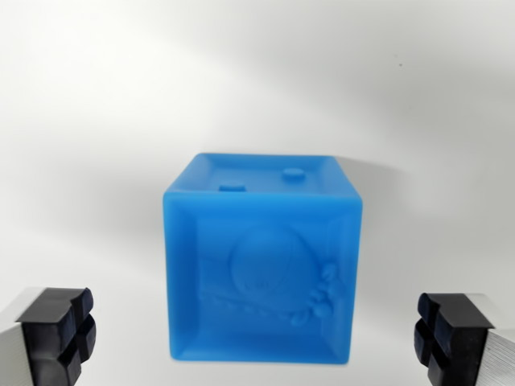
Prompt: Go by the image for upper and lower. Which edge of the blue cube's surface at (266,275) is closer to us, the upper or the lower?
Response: upper

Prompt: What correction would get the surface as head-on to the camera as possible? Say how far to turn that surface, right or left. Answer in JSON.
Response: {"turn": "none", "degrees": 0}

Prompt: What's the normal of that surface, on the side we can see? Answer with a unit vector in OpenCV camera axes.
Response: (-0.03, 0.25, -0.97)

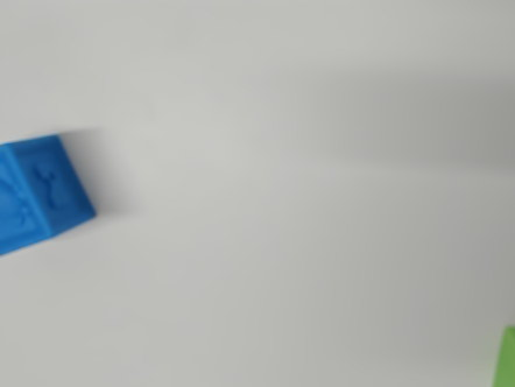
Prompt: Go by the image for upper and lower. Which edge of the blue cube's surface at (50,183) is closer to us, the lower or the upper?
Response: lower

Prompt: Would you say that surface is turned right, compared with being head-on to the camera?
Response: yep

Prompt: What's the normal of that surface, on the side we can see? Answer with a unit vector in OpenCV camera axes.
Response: (0.89, -0.36, -0.29)

